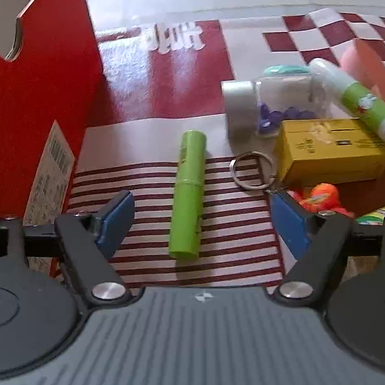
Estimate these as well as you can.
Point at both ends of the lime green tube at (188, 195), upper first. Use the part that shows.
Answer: (194, 130) and (181, 260)
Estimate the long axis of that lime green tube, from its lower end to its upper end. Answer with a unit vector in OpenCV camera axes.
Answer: (0.08, -0.88, 0.47)
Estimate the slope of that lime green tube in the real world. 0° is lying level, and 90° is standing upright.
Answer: 0°
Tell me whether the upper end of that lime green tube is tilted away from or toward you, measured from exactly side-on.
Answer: away
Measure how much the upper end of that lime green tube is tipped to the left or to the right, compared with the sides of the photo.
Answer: 6° right
